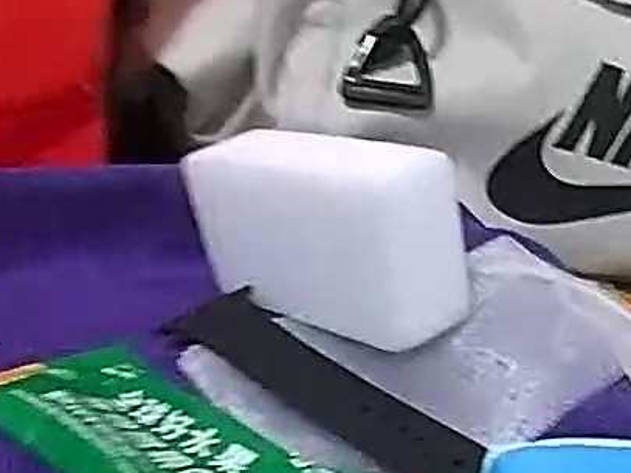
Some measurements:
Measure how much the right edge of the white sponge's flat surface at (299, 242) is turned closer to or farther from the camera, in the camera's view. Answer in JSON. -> {"direction": "closer", "degrees": 48}
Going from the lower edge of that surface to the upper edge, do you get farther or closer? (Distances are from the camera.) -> closer
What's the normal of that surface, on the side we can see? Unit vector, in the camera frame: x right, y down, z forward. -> [-0.71, 0.25, -0.66]
